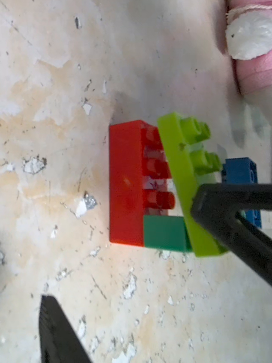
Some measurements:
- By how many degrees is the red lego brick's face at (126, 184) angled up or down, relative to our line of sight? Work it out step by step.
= Normal (right, down, forward): [-0.45, -0.11, -0.89]
Result: up by 7 degrees
